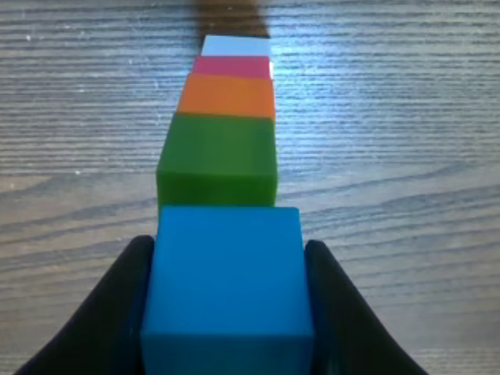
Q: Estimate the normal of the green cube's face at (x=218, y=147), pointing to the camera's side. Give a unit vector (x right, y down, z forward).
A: [0.06, -0.80, -0.60]
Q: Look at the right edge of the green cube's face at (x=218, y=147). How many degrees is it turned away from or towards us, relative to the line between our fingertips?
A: 1° away
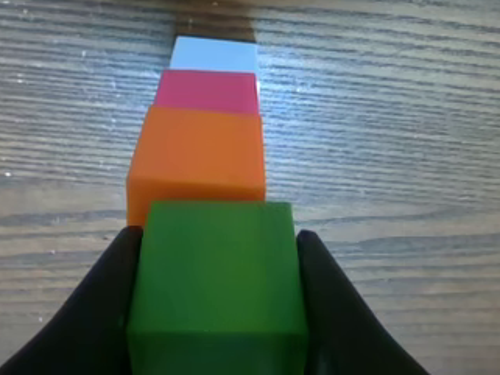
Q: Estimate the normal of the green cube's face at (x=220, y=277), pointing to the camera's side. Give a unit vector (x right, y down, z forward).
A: [0.05, -0.59, -0.81]
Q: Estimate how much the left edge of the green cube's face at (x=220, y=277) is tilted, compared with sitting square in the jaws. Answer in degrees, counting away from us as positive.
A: 1
